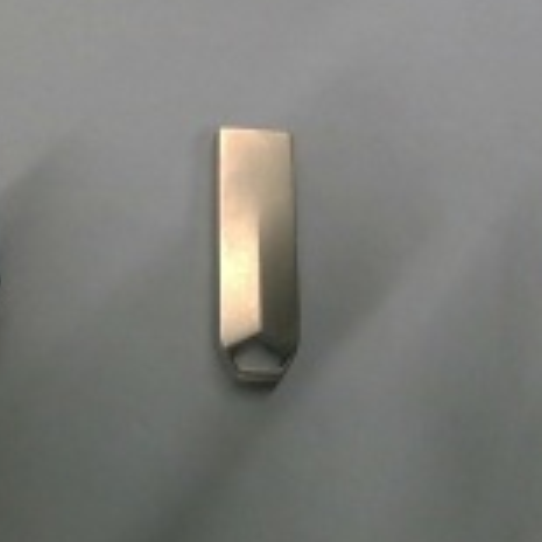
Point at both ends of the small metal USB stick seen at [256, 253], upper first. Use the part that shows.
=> [251, 126] and [262, 386]
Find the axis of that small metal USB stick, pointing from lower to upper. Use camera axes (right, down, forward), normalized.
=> x=-0.04, y=-0.98, z=0.21
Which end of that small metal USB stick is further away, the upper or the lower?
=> Upper.
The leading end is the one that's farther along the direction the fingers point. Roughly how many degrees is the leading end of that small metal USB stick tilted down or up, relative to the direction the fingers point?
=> Up by 51 deg.
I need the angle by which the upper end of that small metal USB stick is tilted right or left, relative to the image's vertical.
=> Left by 2 deg.
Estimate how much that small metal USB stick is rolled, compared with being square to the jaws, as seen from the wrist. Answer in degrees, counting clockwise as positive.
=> -1
